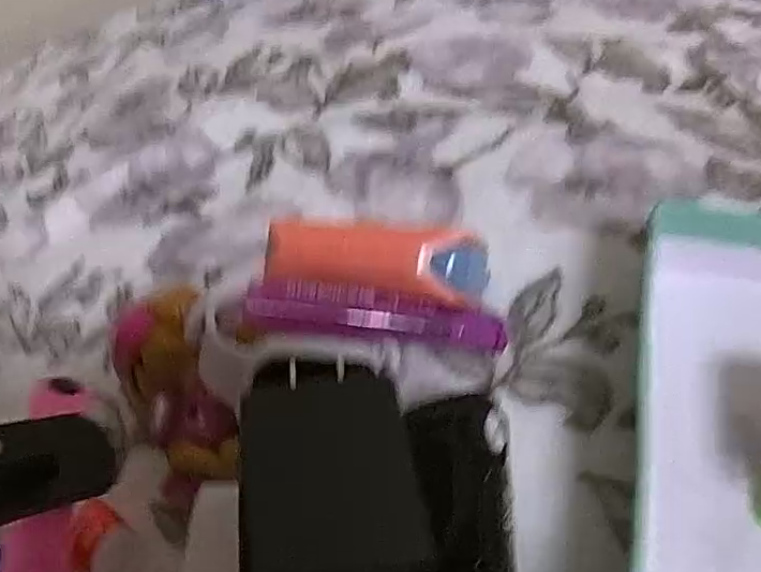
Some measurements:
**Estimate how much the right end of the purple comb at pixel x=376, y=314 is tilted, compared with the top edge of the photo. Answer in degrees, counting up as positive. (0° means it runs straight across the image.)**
-7

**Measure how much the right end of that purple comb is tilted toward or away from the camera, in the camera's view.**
away from the camera by 7°

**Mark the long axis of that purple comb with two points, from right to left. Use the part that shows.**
x=508, y=334 and x=244, y=301

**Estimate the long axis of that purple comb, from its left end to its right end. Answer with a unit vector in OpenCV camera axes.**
(0.98, 0.14, 0.12)

